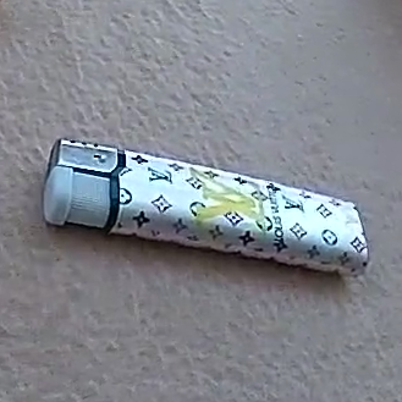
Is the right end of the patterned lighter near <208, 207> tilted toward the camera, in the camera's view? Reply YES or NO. NO
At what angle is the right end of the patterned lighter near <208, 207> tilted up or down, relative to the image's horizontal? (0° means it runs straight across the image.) Down by 11°.
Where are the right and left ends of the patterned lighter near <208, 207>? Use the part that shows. <370, 243> and <45, 180>
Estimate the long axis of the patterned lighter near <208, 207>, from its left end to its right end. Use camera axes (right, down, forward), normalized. x=0.92, y=0.18, z=0.35
